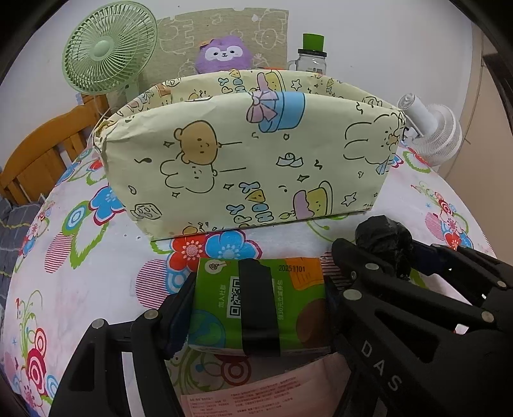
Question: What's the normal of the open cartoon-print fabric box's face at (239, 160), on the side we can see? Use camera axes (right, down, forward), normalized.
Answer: x=0.19, y=0.71, z=-0.67

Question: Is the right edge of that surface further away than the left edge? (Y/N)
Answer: Y

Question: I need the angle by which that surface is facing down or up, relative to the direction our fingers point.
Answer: 36° down.

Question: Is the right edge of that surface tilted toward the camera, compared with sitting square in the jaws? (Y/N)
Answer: N

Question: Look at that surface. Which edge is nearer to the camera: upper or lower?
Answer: Upper.

